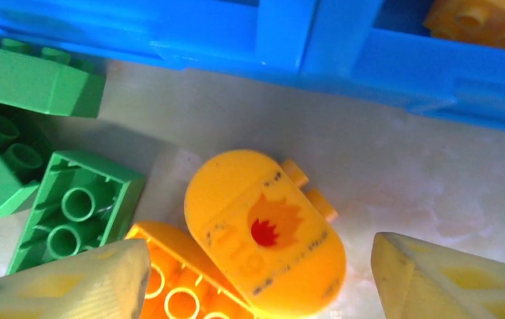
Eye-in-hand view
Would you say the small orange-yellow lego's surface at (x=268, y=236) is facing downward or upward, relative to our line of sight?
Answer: down
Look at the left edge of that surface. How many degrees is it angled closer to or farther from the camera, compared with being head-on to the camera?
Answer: 0°
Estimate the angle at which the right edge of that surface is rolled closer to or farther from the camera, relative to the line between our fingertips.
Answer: 2° closer
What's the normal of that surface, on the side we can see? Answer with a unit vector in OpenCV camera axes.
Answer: (-0.05, 0.07, -1.00)
